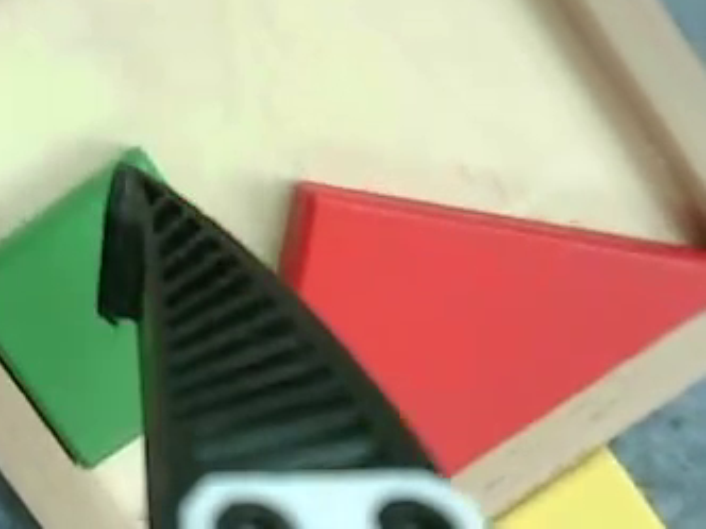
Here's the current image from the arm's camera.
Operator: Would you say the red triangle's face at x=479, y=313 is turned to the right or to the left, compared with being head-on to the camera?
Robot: right
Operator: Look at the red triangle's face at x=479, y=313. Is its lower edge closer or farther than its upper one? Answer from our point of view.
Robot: farther
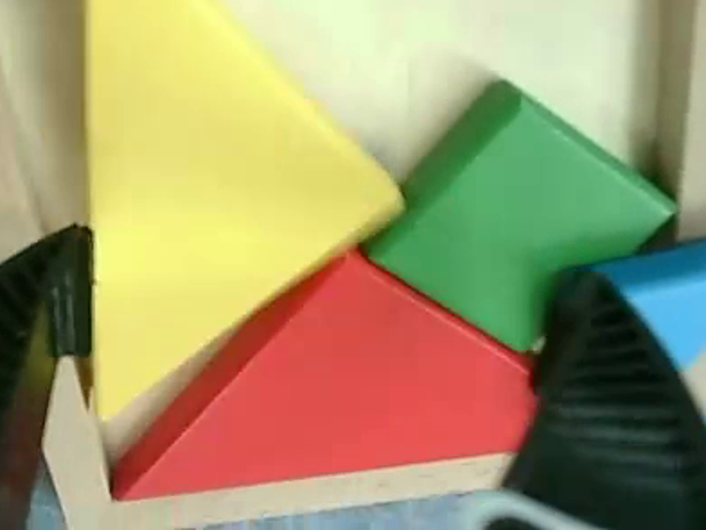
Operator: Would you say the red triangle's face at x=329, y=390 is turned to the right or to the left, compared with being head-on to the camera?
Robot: right
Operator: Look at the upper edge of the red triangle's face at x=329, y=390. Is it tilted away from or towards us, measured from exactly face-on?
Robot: towards
